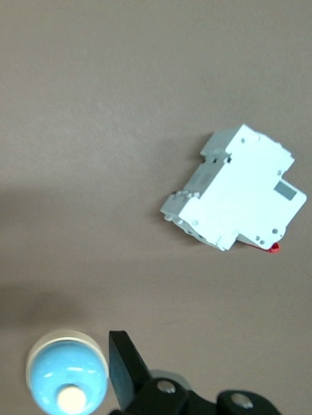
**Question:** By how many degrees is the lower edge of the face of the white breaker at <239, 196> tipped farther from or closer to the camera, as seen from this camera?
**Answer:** Farther by 5°.

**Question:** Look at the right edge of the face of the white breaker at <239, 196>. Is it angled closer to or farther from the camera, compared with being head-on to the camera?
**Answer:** Farther.

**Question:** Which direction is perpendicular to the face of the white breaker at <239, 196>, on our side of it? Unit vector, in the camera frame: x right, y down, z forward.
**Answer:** x=0.34, y=0.10, z=-0.94

